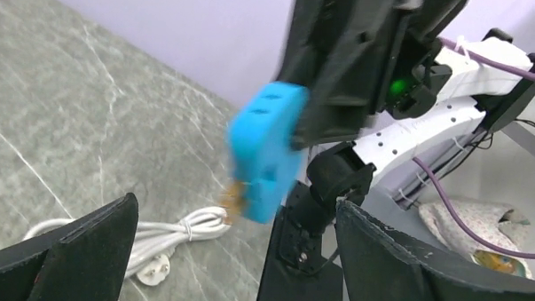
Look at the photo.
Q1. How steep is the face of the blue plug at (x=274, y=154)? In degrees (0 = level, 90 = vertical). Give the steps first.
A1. Normal (right, down, forward): x=0.88, y=0.24, z=-0.41
Up: x=0.49, y=-0.72, z=-0.49
Result: 62 degrees

